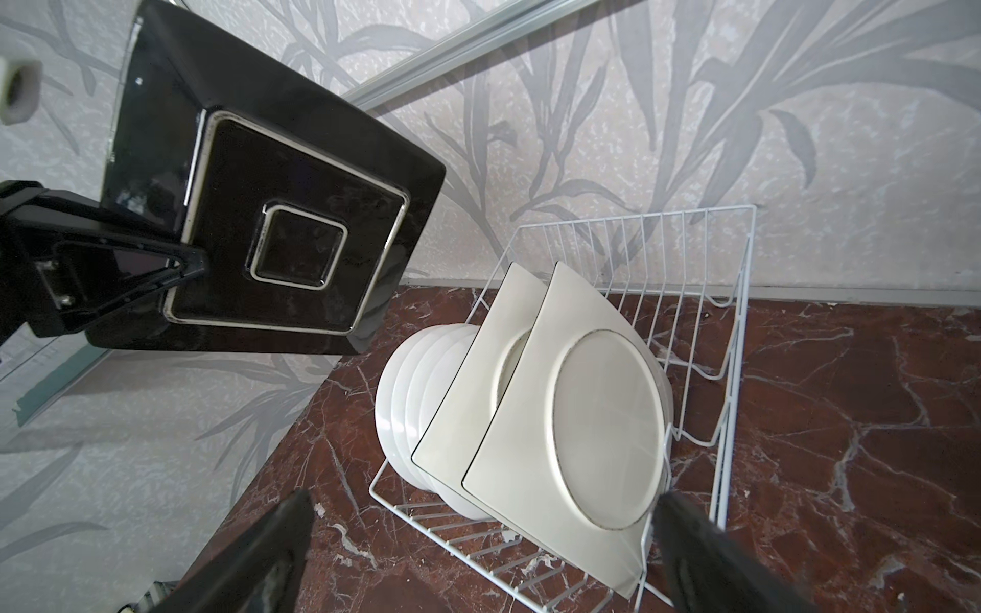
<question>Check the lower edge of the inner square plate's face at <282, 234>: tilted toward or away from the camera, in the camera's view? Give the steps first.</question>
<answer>Normal (right, down, forward): x=0.51, y=0.56, z=-0.65
Result: away from the camera</answer>
